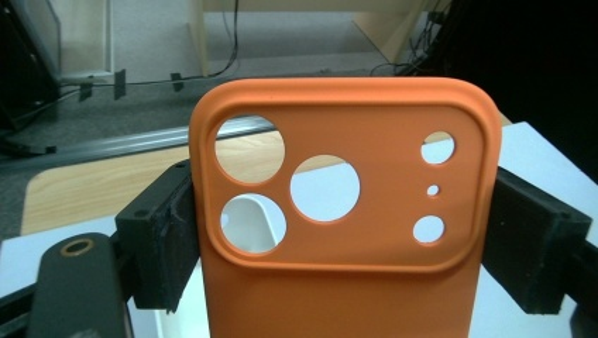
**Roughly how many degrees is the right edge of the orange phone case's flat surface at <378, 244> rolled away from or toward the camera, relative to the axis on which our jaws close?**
2° toward the camera

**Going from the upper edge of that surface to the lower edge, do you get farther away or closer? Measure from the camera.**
farther away

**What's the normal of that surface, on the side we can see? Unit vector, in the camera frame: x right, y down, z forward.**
x=-0.04, y=0.22, z=-0.97

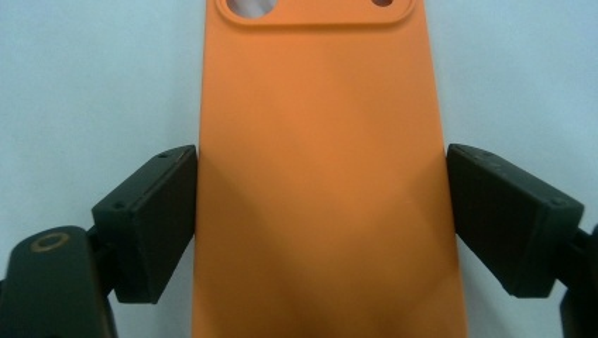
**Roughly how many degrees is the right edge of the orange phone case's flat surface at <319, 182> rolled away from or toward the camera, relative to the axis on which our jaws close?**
2° toward the camera

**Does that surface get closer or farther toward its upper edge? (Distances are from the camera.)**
farther

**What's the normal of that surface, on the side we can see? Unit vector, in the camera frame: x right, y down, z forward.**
x=-0.02, y=-0.21, z=-0.98

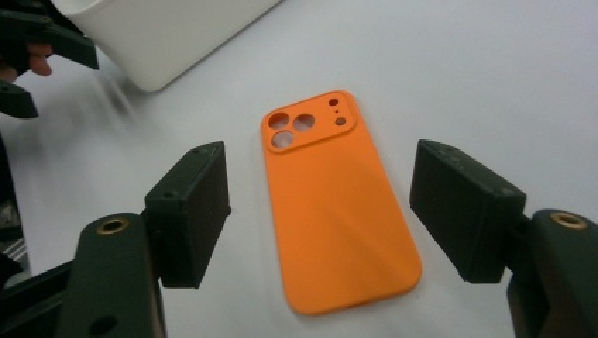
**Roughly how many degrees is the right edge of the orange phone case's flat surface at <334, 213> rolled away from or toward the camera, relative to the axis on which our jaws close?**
15° toward the camera

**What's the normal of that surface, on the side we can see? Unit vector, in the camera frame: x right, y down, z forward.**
x=-0.25, y=-0.53, z=-0.81

